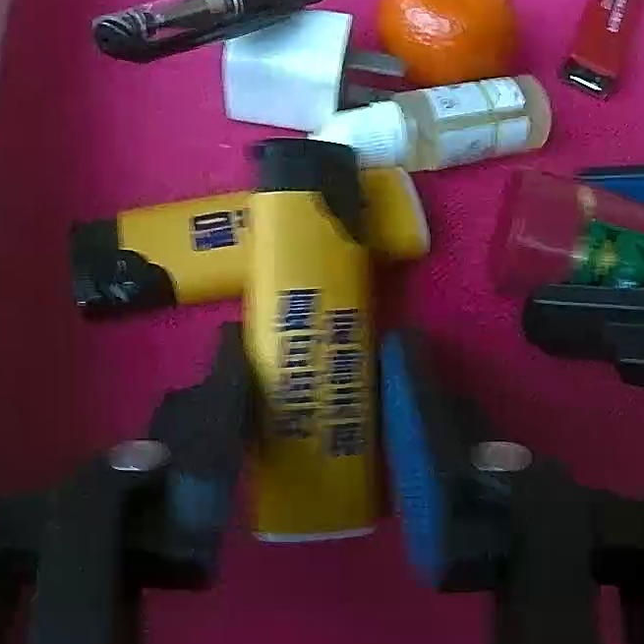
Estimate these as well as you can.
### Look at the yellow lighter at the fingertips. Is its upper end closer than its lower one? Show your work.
Ends: upper [308, 138]; lower [318, 539]
Axis, lower to upper (right, down, forward): (-0.03, -0.98, 0.17)
Result: no

